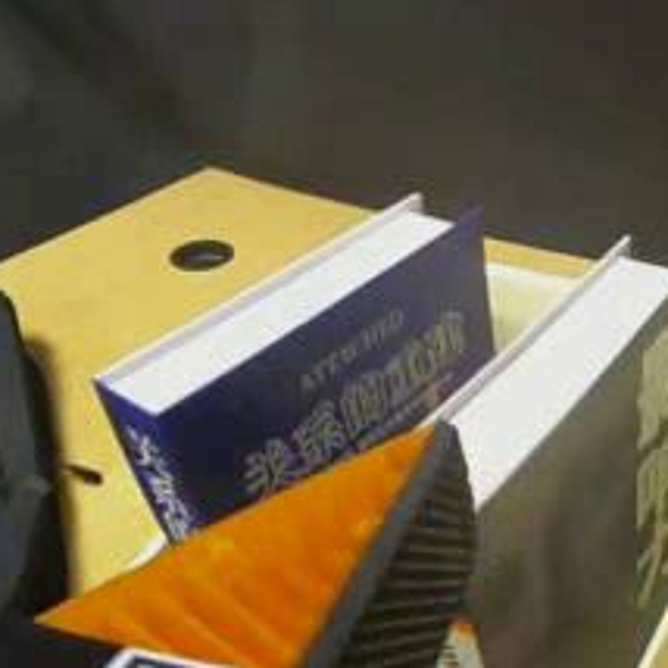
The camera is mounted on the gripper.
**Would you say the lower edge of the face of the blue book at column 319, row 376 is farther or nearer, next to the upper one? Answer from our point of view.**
farther

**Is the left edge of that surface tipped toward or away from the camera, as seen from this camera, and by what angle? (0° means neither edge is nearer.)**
50 degrees toward

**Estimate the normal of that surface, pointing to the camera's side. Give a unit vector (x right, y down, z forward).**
[0.74, 0.28, -0.61]

